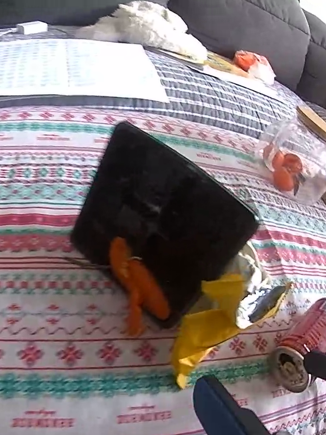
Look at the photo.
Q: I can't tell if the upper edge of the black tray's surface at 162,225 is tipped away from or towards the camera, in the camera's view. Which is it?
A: towards the camera
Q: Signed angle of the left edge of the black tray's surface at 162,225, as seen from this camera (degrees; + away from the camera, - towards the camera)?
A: 24
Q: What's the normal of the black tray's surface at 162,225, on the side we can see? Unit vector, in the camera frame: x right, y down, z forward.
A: x=-0.39, y=0.26, z=-0.88
